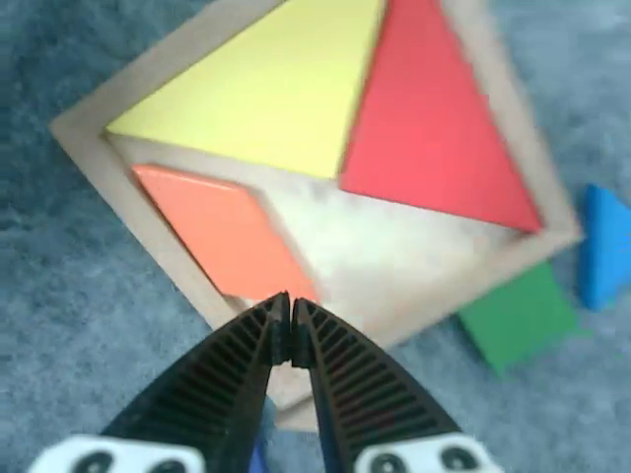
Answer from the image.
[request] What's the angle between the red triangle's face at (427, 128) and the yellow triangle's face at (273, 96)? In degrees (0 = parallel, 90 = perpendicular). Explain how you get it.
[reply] Normal (right, down, forward): (0.06, 0.30, -0.95)
Other normal: (0.04, 0.31, -0.95)
Result: 1 degree
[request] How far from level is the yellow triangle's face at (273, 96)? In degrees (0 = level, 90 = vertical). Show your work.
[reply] Normal (right, down, forward): (0.04, 0.31, -0.95)
Up: (0.06, 0.30, -0.95)
Result: 1 degree
